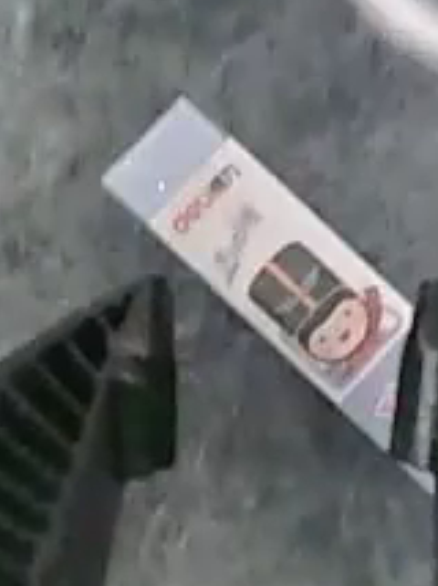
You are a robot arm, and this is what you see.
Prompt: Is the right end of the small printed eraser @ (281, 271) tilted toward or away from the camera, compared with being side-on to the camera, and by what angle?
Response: 3 deg away from the camera.

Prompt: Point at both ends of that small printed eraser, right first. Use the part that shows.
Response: (423, 411) and (143, 136)

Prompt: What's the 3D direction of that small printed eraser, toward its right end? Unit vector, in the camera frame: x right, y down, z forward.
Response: [0.71, 0.70, 0.03]

